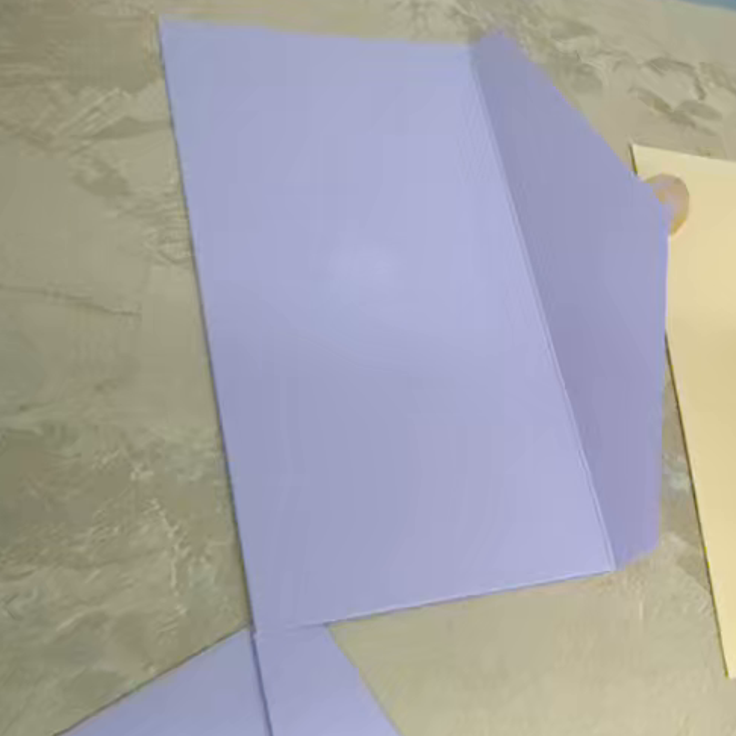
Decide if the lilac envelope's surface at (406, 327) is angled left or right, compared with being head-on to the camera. right
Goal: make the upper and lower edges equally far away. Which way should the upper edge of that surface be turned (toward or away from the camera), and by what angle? turn it 35° toward the camera
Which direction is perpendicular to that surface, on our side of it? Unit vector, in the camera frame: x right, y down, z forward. (0.11, -0.54, -0.84)
